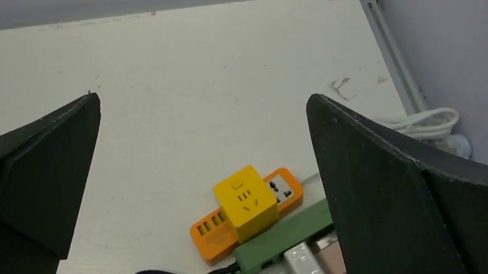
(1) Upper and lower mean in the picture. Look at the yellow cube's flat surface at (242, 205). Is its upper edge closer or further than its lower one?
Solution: further
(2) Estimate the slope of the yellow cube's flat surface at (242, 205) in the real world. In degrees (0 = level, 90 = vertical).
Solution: 5°
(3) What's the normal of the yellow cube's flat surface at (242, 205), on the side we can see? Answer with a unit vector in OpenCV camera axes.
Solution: [-0.07, -0.57, -0.82]
